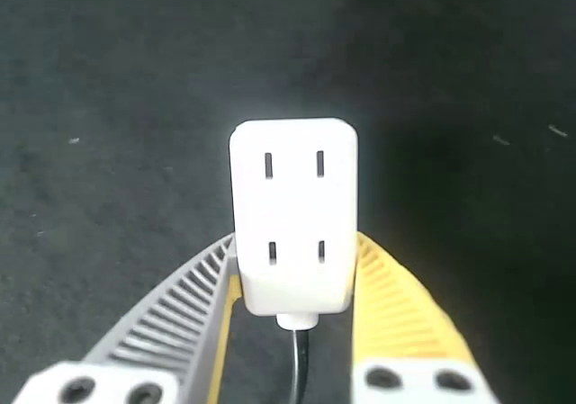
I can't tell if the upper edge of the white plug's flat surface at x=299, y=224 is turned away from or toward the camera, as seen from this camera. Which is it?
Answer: toward
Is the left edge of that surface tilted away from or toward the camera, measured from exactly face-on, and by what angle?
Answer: 4° toward
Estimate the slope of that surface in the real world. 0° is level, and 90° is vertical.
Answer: 21°
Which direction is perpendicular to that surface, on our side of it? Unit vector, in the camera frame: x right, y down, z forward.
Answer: x=0.03, y=0.31, z=-0.95
